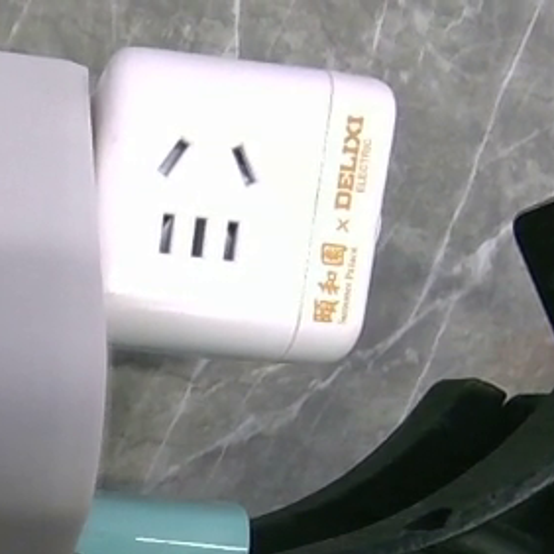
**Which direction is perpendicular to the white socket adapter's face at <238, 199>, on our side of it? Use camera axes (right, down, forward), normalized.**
x=0.38, y=-0.10, z=-0.92

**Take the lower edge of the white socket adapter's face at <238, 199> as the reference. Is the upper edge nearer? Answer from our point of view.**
No.

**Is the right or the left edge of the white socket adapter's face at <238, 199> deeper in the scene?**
Right.

